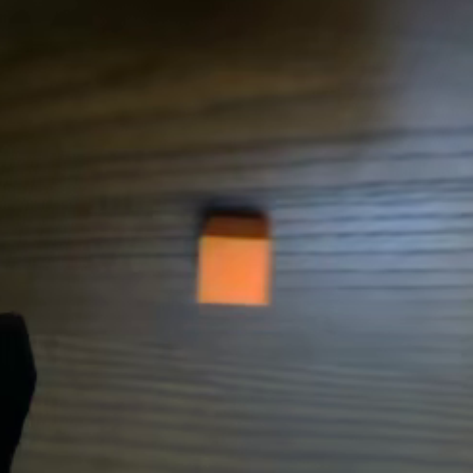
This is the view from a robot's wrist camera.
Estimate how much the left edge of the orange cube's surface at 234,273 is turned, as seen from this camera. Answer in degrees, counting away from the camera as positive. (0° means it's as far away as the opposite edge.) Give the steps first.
Normal (right, down, forward): x=-0.11, y=0.08, z=-0.99
Result: 6
